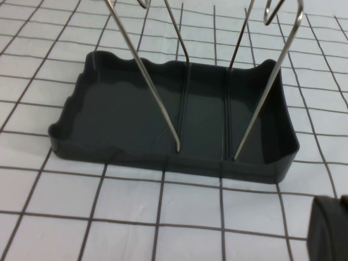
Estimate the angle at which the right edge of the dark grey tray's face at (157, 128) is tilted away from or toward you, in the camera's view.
Away by 3°.
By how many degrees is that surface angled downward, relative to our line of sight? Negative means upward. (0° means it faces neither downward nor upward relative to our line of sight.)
-47
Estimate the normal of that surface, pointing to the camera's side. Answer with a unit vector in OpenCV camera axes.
x=0.07, y=-0.72, z=-0.69
